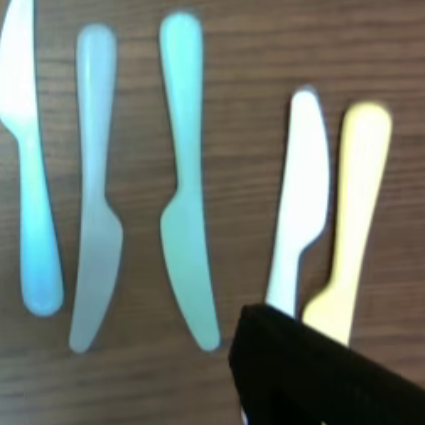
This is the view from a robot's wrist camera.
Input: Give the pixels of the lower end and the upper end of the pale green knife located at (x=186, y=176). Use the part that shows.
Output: (x=190, y=348) and (x=182, y=12)
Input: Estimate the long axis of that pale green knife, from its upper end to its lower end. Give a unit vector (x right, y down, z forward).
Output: x=0.00, y=1.00, z=0.09
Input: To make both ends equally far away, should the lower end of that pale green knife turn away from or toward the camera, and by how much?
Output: Turn it toward the camera by 2 degrees
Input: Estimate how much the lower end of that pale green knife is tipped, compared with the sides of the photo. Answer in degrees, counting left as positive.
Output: -1
